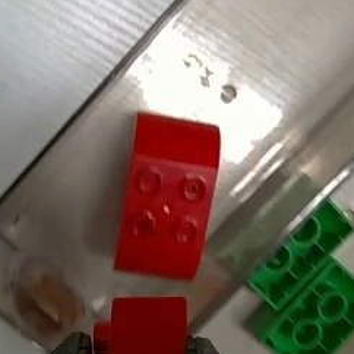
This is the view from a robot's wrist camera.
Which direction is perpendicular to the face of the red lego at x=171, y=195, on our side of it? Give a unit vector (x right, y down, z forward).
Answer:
(0.12, 0.11, -0.99)
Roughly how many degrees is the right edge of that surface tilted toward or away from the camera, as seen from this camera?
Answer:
6° away from the camera.
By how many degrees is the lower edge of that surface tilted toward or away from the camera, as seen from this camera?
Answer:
8° away from the camera.
